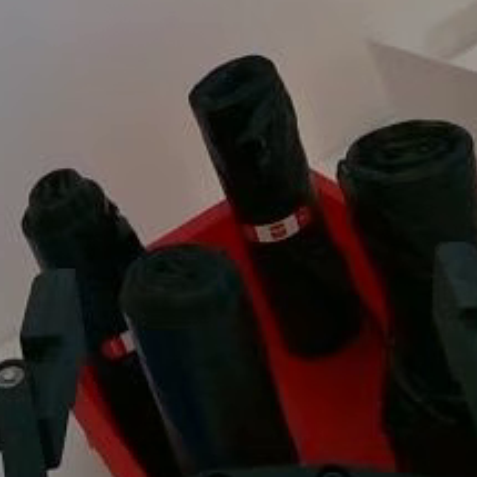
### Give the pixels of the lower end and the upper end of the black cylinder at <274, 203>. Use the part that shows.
<326, 353> and <225, 63>

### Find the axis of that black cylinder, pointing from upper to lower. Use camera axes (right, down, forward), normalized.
(0.29, 0.75, 0.59)

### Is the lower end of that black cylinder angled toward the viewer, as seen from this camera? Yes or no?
No

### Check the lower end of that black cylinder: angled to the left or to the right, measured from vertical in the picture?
Right

